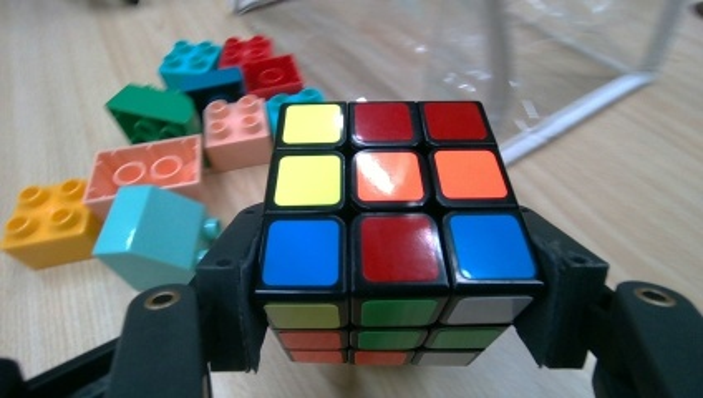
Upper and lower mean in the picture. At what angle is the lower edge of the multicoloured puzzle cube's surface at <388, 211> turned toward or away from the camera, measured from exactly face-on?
toward by 34 deg
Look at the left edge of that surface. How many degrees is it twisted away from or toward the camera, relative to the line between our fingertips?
away by 2 deg
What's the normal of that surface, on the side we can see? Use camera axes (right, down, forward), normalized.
(-0.03, -0.58, -0.81)
